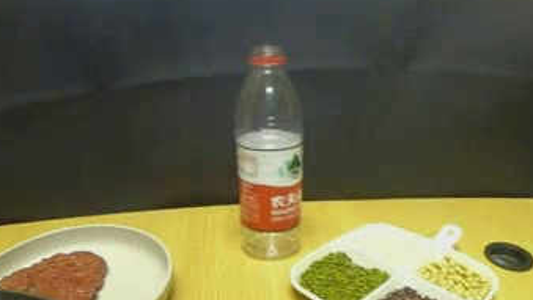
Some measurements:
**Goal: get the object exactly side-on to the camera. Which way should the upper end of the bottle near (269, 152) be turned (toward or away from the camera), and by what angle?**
Turn it 10° away from the camera.

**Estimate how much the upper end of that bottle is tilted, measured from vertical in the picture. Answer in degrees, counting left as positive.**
1

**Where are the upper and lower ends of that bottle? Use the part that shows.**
(267, 46) and (270, 258)

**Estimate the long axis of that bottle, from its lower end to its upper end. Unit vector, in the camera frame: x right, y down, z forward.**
(-0.01, -0.99, -0.16)

